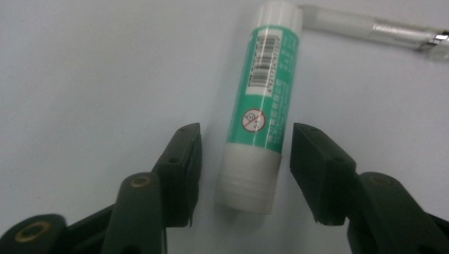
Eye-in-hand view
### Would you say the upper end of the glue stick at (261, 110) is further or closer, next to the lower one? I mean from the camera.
further

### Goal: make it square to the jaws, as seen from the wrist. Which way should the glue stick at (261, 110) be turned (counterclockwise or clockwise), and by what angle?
turn it counterclockwise by 14 deg

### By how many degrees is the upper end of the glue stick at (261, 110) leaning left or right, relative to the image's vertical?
right by 11 deg

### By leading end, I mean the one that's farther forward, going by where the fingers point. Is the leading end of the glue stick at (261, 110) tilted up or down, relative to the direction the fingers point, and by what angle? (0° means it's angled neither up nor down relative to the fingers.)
up by 60 deg

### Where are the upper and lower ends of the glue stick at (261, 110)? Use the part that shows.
(283, 2) and (240, 210)

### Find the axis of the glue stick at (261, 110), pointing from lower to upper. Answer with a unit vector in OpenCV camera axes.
[0.22, -0.96, 0.19]

